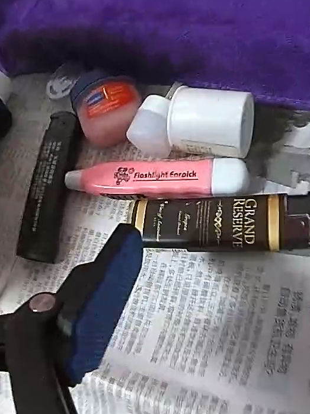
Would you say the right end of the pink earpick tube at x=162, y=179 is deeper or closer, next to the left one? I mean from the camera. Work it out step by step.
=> Ends: right x=259, y=177; left x=65, y=179
Axis, left to right (right, down, forward): x=0.94, y=0.01, z=-0.35
Result: closer
